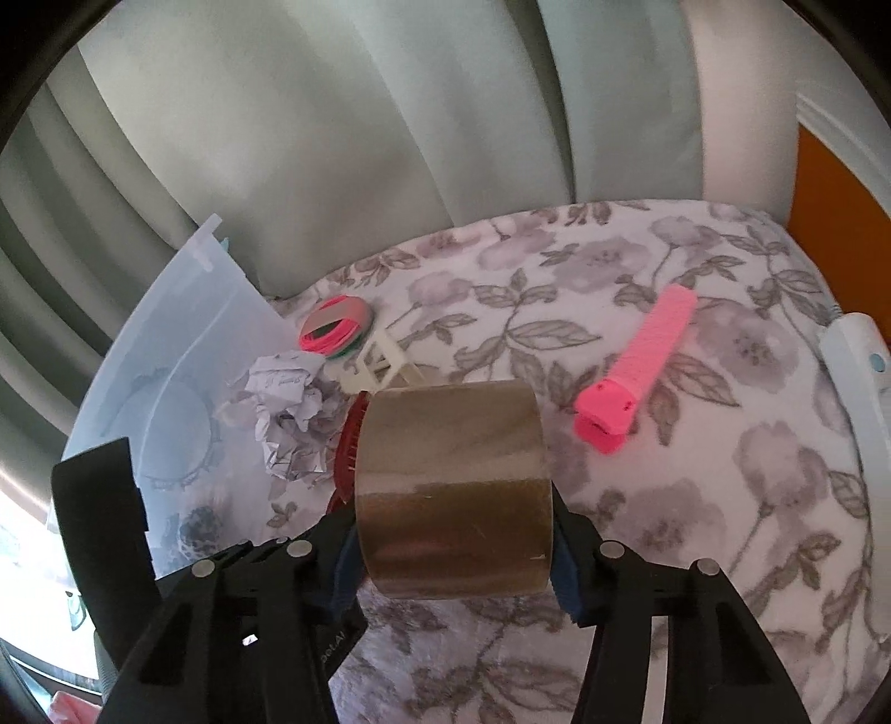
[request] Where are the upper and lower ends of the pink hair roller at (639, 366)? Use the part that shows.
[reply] (686, 286) and (585, 442)
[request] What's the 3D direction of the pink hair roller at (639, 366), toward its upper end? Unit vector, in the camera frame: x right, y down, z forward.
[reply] (0.69, -0.69, 0.23)
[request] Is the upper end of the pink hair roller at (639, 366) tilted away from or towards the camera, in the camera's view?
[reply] away
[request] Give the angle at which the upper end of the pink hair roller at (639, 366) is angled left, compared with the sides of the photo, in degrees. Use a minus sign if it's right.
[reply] -33
